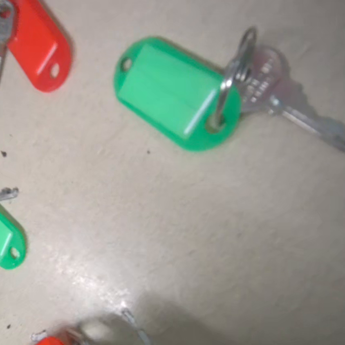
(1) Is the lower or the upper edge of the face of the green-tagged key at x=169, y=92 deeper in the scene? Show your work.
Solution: Normal (right, down, forward): (-0.28, -0.11, -0.95)
Result: Upper
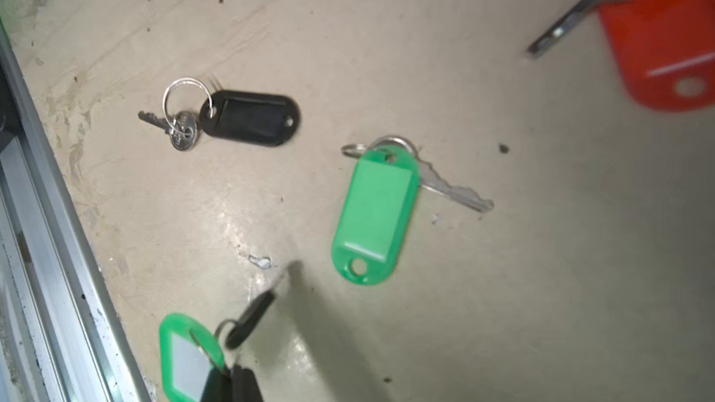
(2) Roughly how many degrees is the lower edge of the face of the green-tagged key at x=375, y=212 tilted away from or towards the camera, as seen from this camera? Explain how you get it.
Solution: Normal (right, down, forward): (-0.08, -0.08, -0.99)
Result: Towards by 3 deg
